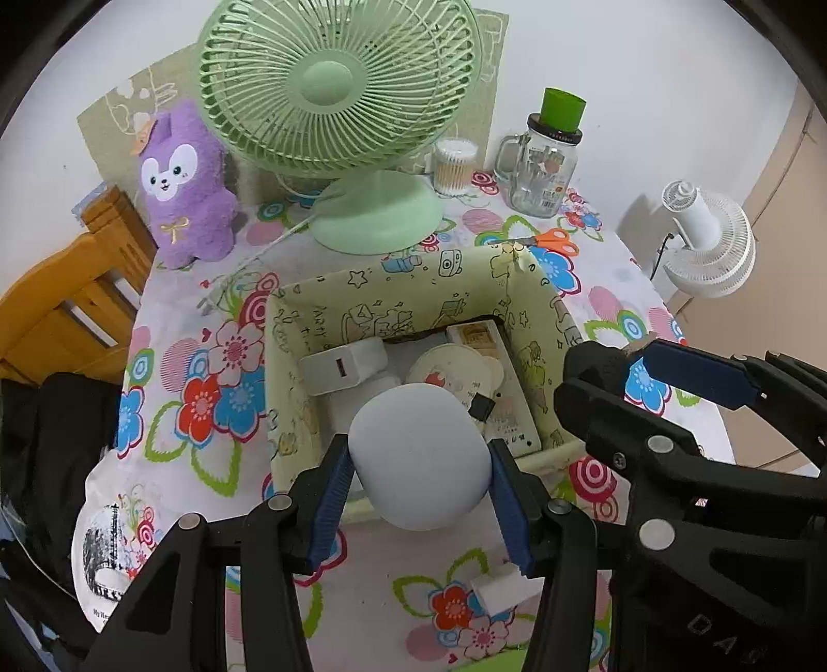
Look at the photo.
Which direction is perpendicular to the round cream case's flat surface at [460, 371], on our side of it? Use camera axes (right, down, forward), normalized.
x=-0.42, y=-0.38, z=-0.83
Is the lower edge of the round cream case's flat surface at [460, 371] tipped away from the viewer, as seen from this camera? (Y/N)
N
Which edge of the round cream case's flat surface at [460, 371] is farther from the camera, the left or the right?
the left edge
